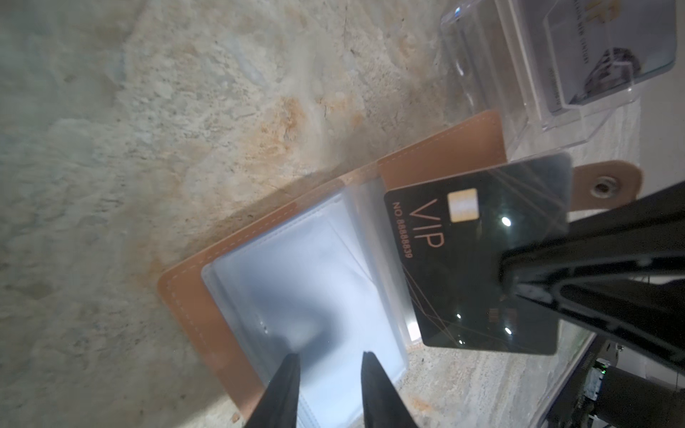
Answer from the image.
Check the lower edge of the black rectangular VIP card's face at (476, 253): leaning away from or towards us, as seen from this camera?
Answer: away from us
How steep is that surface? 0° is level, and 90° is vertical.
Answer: 52°
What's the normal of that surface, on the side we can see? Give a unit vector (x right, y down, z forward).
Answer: (-0.30, 0.33, -0.90)
